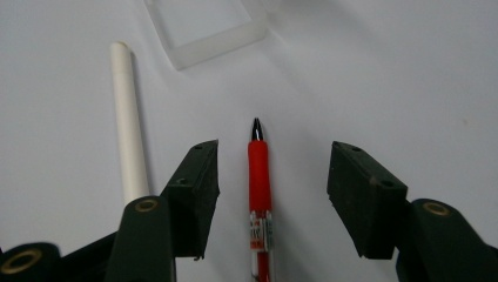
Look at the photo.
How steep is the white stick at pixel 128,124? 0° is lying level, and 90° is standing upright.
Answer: 1 deg
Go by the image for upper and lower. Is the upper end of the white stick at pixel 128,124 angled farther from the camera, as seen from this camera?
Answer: yes
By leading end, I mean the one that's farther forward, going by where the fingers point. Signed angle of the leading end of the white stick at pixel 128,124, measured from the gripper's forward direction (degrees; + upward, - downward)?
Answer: 51
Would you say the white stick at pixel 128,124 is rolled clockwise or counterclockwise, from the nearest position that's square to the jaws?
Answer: CCW
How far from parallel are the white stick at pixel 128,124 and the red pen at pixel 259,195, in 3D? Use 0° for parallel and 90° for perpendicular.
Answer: 13 deg
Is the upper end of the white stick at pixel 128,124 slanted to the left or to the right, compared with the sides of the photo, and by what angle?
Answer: 5 deg left
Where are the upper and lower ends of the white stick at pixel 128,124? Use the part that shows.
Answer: 120,43 and 135,202
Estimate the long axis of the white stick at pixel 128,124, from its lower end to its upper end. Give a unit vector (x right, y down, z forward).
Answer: (-0.25, -0.90, 0.35)
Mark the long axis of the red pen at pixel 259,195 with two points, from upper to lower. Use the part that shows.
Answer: 255,118 and 263,281
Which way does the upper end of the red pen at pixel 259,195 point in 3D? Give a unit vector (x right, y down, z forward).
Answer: (-0.03, -0.93, 0.38)
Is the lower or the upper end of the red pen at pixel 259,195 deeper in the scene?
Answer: upper
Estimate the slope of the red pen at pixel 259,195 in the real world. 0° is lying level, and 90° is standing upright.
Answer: 1 deg
